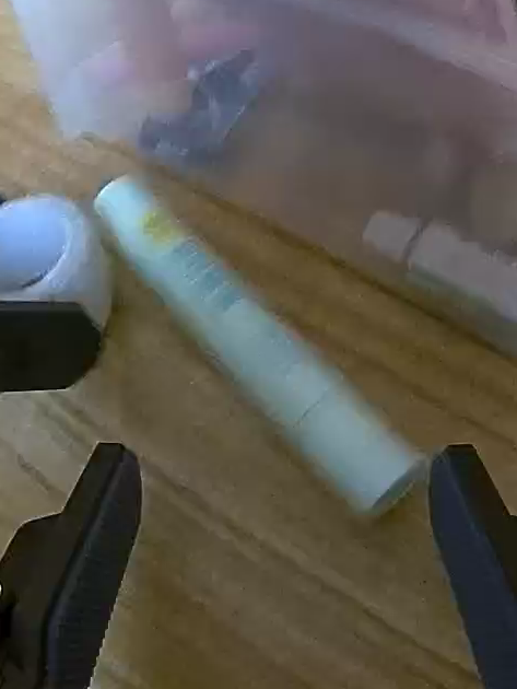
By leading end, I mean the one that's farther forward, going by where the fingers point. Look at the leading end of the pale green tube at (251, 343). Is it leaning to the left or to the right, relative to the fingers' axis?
left
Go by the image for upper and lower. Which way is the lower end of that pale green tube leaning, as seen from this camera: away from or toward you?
toward
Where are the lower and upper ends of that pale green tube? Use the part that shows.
(401, 496) and (103, 188)
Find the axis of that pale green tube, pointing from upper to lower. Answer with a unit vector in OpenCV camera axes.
(0.61, 0.63, -0.48)
